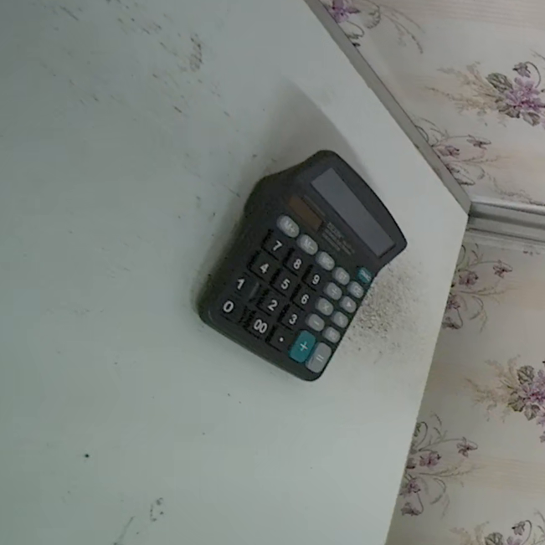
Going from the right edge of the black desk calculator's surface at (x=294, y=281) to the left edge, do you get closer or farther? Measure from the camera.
Closer
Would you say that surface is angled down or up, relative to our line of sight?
Down
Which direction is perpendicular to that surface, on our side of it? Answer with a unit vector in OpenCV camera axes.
[0.72, 0.20, -0.67]
